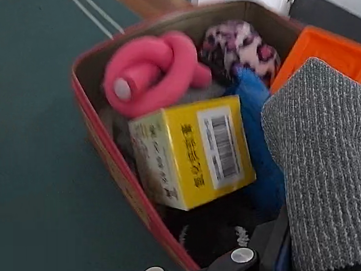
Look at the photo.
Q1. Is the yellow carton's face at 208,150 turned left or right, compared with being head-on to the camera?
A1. right

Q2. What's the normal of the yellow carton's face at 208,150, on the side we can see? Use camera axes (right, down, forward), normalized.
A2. [0.48, -0.11, -0.87]

